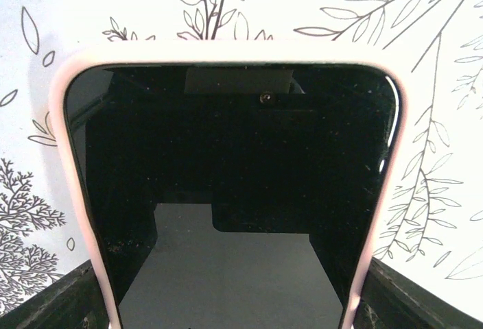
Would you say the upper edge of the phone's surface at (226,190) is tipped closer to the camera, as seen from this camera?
yes
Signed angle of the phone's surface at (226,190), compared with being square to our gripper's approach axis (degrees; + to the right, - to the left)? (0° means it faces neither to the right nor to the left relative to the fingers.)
-1
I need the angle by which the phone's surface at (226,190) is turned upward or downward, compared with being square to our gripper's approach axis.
0 deg
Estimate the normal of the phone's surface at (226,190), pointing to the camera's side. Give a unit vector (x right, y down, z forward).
[0.03, 0.43, -0.90]
